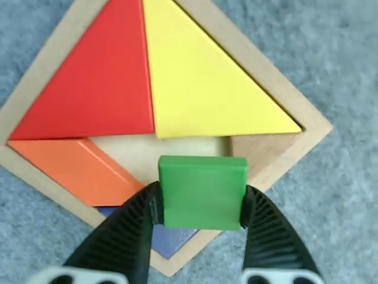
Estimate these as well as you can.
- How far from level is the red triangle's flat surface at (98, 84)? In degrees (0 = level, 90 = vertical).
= 1 degree
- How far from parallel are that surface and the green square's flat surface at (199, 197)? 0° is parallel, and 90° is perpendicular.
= 9 degrees
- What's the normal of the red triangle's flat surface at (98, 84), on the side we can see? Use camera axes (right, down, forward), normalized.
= (-0.01, 0.29, -0.96)
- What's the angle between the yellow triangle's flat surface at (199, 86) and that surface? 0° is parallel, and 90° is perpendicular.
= 2 degrees
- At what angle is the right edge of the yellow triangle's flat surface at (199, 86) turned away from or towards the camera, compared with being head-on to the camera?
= away from the camera by 2 degrees
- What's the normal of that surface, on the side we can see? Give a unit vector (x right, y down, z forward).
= (0.00, 0.27, -0.96)
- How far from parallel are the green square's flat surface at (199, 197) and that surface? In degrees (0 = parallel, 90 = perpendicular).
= 10 degrees
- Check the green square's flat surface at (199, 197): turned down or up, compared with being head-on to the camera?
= down
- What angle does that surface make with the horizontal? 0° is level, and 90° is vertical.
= 8 degrees
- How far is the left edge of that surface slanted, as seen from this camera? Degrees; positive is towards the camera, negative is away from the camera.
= -4
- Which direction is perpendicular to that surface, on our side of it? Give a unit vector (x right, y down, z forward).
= (-0.09, 0.41, -0.91)
